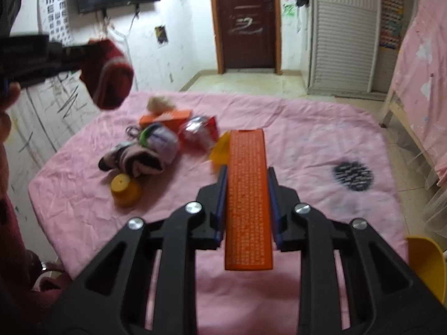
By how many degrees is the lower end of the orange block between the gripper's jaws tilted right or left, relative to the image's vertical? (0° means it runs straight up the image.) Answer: 0 deg.
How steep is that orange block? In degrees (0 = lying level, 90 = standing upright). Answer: 11 deg.
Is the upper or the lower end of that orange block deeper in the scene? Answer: The upper end.
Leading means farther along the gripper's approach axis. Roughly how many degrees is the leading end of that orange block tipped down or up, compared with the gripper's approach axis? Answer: 32 deg up.
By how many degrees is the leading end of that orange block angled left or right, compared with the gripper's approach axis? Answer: 0 deg.
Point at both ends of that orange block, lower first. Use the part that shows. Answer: column 248, row 271 and column 248, row 129
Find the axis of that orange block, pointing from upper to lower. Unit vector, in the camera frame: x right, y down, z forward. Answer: [-0.07, 0.85, -0.52]
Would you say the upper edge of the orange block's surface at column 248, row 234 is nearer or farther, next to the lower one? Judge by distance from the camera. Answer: Farther.
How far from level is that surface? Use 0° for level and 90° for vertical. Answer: 7 deg.
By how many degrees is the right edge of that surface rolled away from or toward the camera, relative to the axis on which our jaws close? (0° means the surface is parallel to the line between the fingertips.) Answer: 1 deg toward the camera.
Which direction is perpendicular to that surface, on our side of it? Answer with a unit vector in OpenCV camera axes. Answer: [-0.11, -0.58, -0.81]
